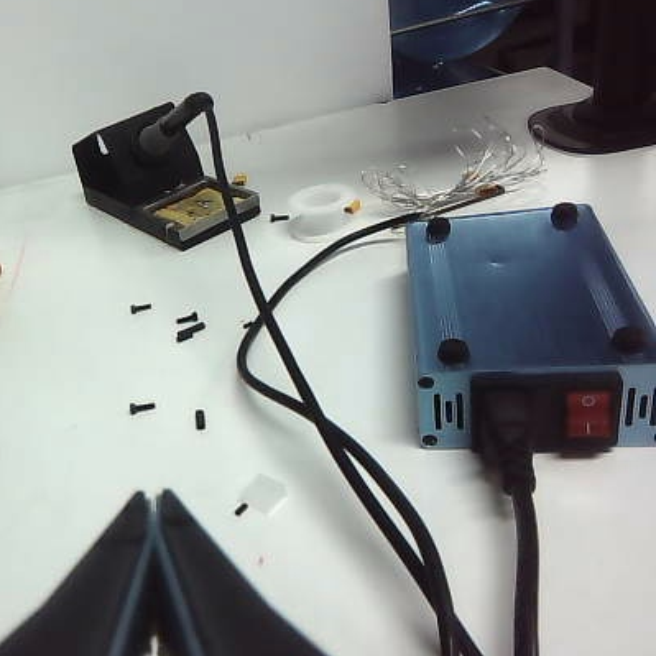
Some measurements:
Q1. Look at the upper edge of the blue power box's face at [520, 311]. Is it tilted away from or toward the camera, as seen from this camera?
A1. Away.

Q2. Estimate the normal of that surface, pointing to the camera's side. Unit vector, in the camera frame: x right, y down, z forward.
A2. (-0.08, -0.84, -0.54)

